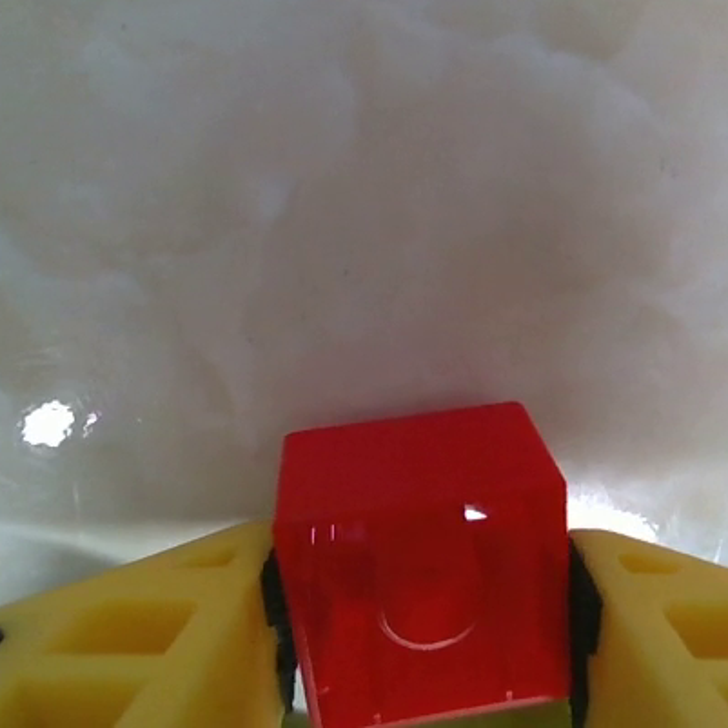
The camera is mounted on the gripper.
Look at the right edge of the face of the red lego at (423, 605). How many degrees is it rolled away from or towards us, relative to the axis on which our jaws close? 7° away from us.
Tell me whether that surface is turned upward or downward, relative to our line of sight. Downward.
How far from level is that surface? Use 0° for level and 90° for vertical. 7°.
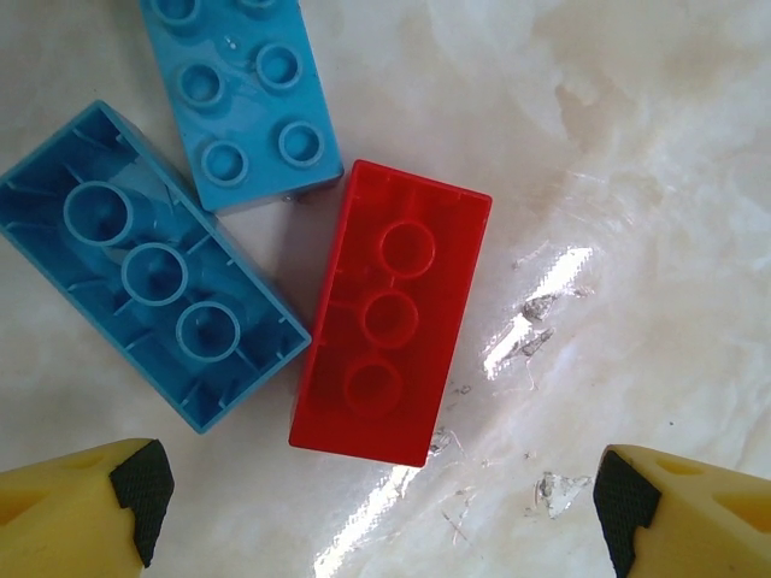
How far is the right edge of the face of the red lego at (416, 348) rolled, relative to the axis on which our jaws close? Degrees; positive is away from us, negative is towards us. 10
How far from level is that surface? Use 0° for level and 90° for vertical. 1°.
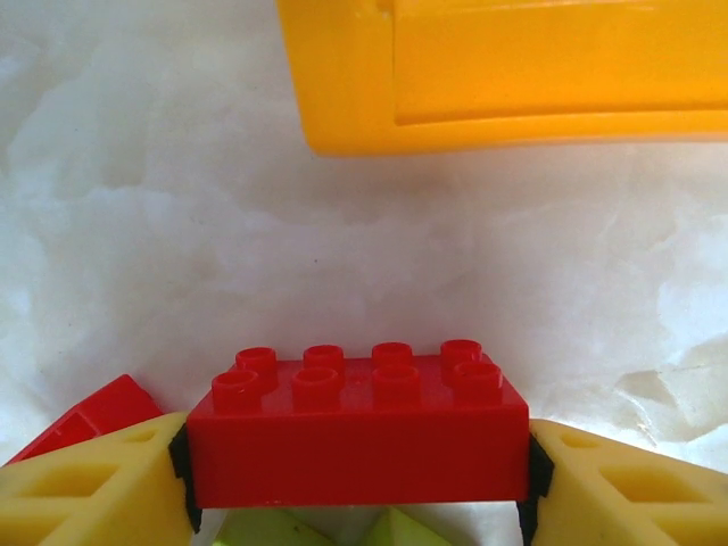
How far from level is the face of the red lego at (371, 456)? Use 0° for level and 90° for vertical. 1°.
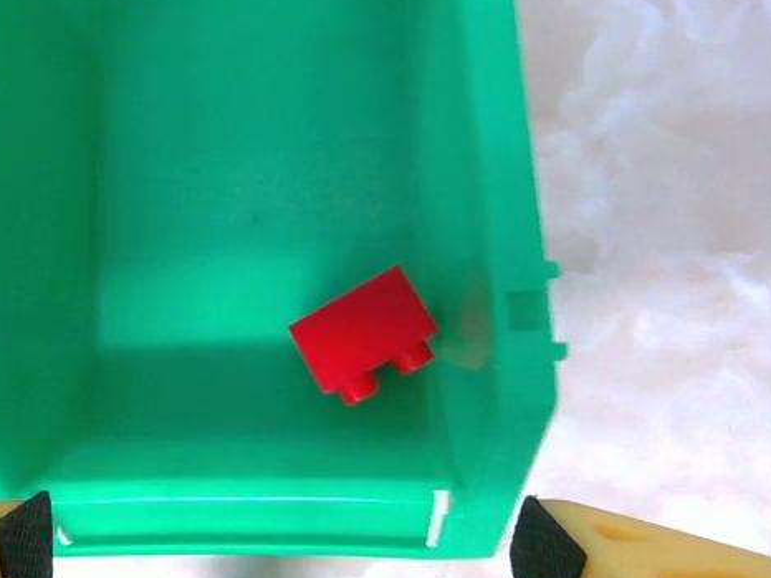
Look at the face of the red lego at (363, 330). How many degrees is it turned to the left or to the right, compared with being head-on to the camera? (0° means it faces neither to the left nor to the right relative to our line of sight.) 0°.
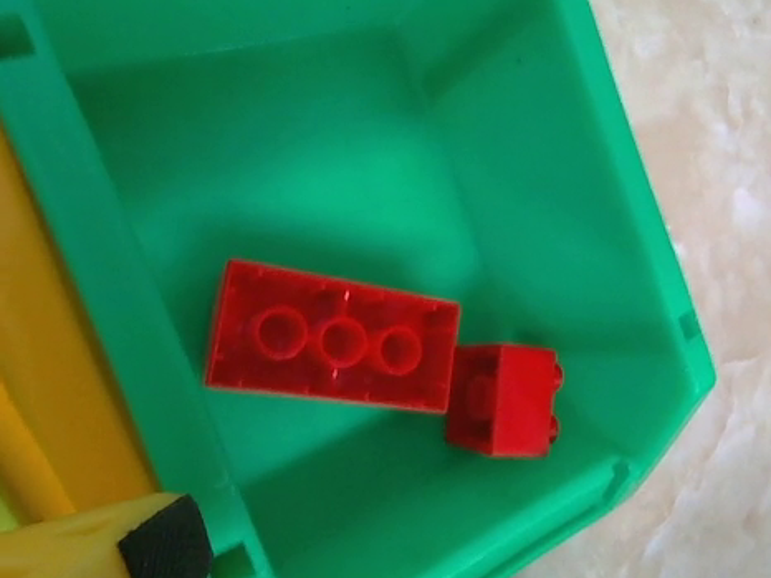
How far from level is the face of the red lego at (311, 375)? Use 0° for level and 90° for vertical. 3°.
